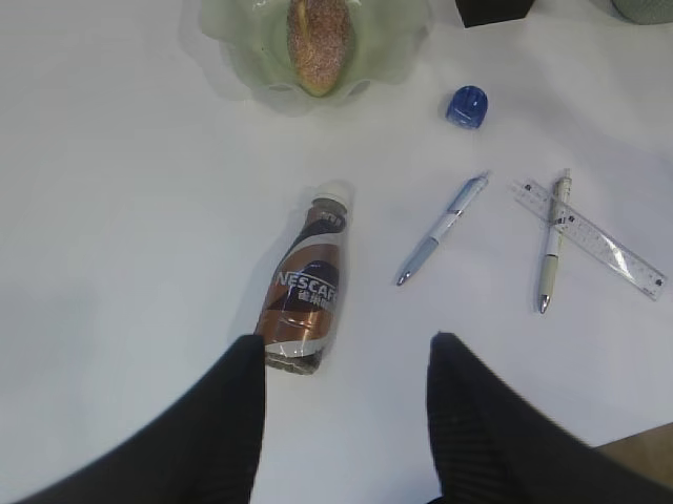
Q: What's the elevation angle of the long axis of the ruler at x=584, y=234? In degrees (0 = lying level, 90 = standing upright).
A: 2°.
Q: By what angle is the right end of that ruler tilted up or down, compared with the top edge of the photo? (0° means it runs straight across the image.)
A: Down by 36°.
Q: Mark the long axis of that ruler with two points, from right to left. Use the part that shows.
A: x=663, y=292 and x=514, y=183
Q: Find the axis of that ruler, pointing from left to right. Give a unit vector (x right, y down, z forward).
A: (0.77, 0.62, -0.11)
